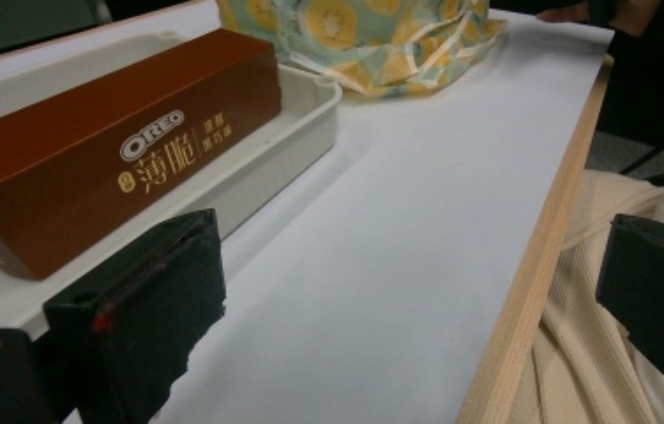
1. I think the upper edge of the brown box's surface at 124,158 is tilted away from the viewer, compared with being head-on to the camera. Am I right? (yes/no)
No.
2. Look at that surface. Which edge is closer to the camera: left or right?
Left.
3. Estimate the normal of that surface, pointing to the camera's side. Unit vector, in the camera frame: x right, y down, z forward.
x=0.83, y=0.34, z=-0.44
